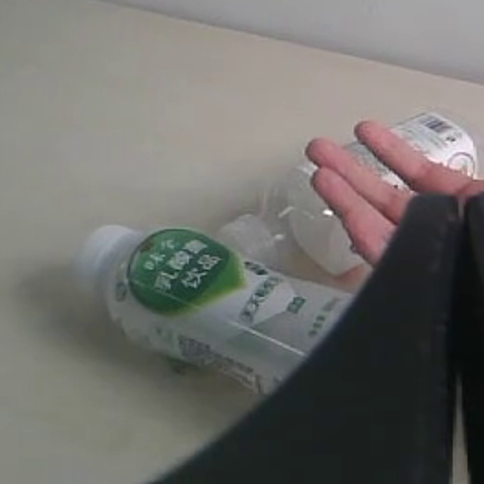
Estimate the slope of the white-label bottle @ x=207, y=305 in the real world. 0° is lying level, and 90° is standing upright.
3 degrees
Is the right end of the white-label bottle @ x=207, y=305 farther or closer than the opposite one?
Closer
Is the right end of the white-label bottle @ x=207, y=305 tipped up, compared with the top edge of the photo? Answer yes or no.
No
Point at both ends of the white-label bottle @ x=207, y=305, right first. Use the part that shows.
x=331, y=352 and x=78, y=256
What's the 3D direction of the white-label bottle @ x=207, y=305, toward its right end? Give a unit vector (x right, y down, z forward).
x=0.79, y=0.29, z=-0.53
